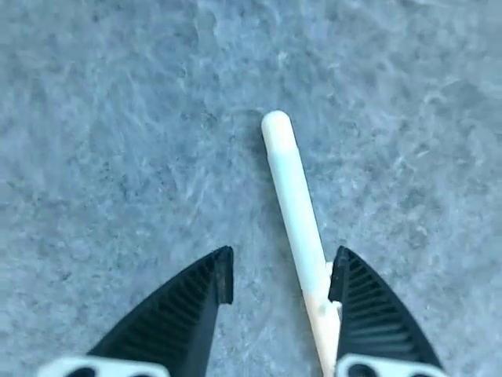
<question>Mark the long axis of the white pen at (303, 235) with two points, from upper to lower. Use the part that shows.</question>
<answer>(273, 111) and (338, 375)</answer>
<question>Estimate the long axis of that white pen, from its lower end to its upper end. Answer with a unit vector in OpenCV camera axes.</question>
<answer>x=-0.25, y=-0.95, z=-0.16</answer>
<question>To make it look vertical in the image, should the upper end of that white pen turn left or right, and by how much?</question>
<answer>Turn it right by 14°.</answer>
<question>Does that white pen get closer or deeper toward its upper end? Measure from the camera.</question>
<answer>Closer.</answer>
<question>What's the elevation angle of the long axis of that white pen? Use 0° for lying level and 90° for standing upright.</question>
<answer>1°.</answer>
